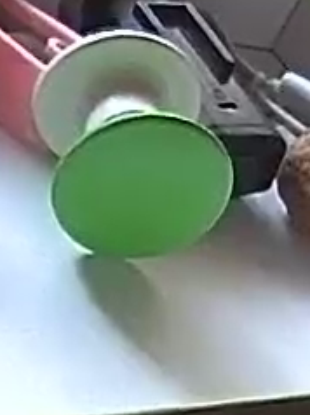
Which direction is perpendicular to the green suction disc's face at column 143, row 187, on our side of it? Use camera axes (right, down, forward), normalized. [0.21, 0.61, -0.77]
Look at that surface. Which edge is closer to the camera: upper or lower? Upper.
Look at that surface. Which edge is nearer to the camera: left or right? Left.
